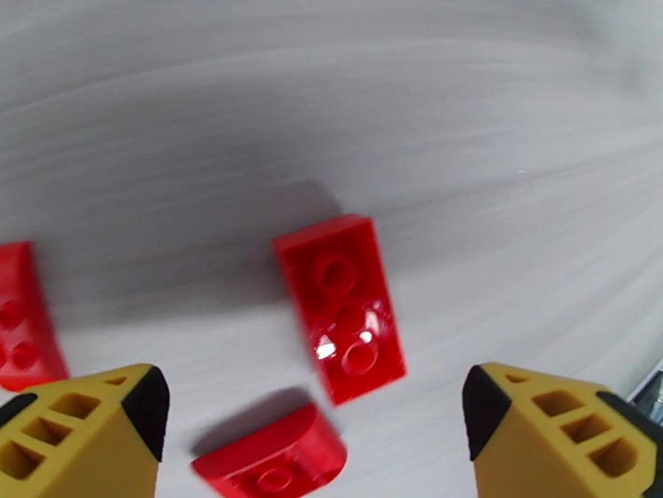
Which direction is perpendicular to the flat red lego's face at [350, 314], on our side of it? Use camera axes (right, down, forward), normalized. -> [0.31, 0.15, -0.94]
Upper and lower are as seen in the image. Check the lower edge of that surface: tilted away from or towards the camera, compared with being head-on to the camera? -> Away
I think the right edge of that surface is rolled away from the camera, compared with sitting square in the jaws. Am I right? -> Yes
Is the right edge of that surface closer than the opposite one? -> No
